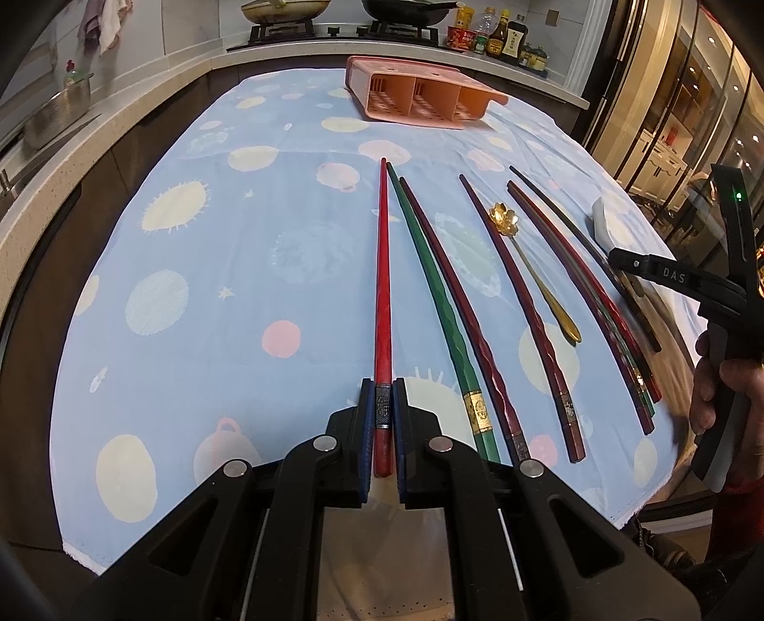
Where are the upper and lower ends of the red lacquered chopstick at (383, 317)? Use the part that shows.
(383, 158) and (382, 476)
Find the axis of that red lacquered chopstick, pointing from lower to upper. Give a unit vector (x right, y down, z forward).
x=0.00, y=-0.83, z=0.56
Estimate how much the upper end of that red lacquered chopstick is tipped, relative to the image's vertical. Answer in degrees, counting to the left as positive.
0
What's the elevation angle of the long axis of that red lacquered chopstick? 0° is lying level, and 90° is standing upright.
1°
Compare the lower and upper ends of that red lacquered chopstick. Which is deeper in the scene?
Upper
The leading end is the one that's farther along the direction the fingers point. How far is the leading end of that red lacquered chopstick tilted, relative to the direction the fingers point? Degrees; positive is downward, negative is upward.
-41
